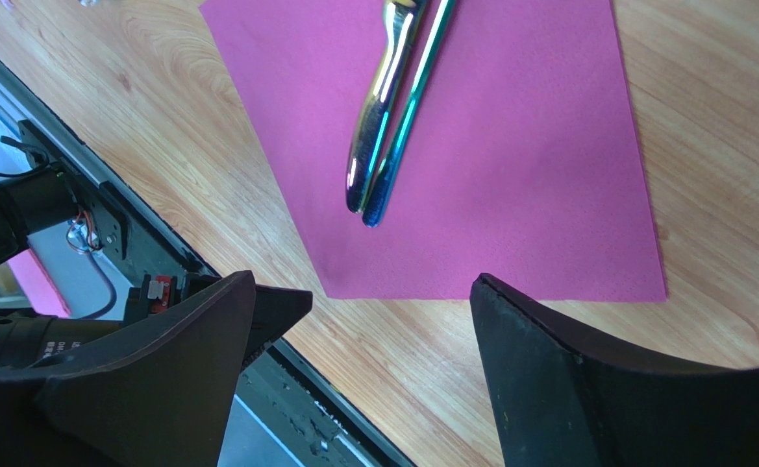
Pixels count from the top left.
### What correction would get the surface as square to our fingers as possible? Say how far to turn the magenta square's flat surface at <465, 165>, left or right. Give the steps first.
Normal (right, down, forward): [-0.54, 0.43, -0.72]
Fingers: [-0.02, -0.77, 0.63]
Result: Turn it right by 36°.

